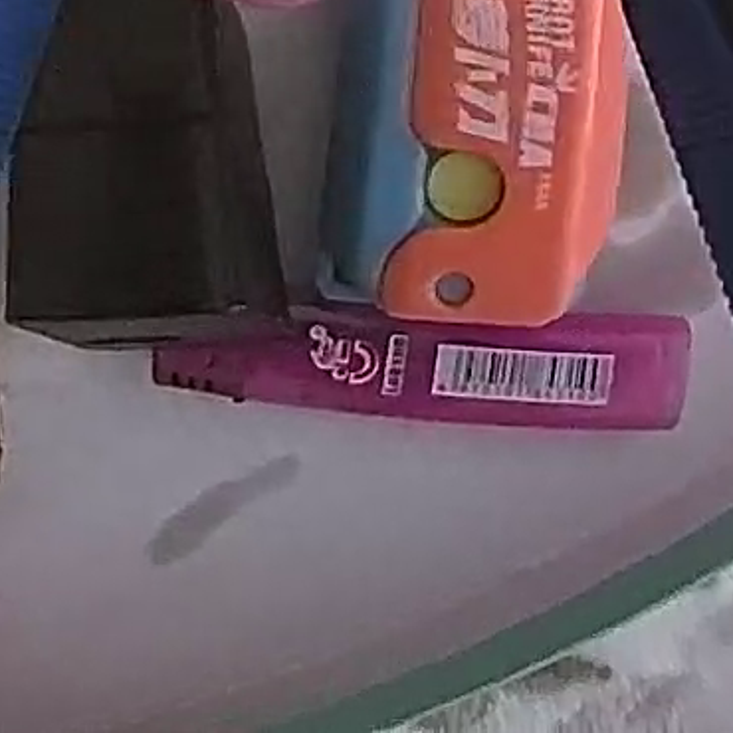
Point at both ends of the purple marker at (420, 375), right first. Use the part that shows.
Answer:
(691, 378) and (152, 347)
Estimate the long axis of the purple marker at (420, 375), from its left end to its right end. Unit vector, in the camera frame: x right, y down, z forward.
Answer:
[1.00, 0.09, -0.01]
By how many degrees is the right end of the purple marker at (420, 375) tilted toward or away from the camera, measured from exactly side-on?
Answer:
2 degrees away
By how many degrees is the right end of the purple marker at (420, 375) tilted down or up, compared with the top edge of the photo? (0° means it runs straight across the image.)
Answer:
3 degrees down
